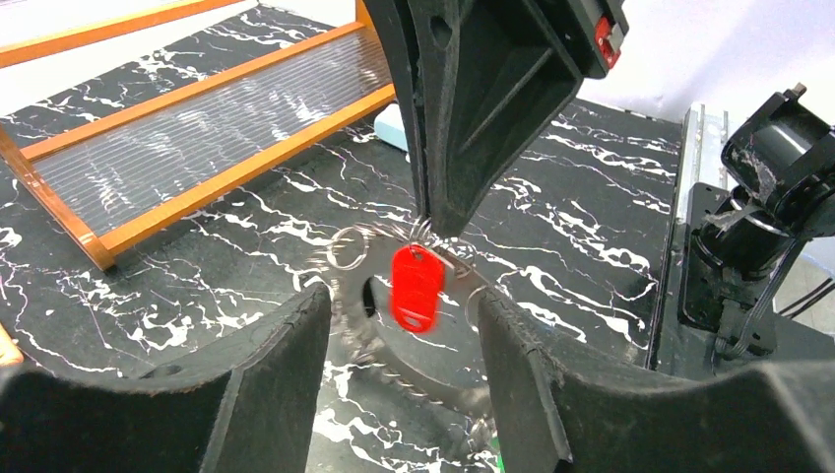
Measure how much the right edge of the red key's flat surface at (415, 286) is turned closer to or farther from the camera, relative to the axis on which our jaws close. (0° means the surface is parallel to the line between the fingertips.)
Closer to the camera by 20 degrees
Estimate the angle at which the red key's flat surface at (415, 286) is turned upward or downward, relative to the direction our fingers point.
Upward by 15 degrees
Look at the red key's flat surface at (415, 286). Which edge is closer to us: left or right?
The right edge
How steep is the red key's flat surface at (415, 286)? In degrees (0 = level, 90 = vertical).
78 degrees
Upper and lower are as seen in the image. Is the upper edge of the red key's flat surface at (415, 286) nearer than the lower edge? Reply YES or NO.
YES
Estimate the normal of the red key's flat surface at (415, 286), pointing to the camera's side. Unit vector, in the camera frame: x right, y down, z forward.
x=-0.33, y=0.53, z=-0.78
